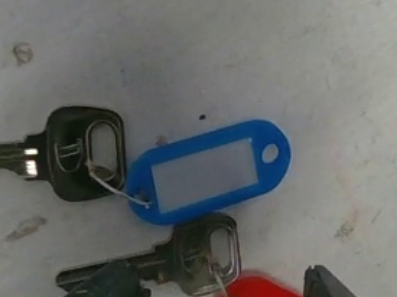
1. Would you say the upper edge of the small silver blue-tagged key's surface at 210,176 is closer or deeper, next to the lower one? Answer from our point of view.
Closer.
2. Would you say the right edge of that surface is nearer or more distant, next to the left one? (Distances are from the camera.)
More distant.
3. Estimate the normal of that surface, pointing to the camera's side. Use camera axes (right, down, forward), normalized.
[0.31, 0.20, -0.93]
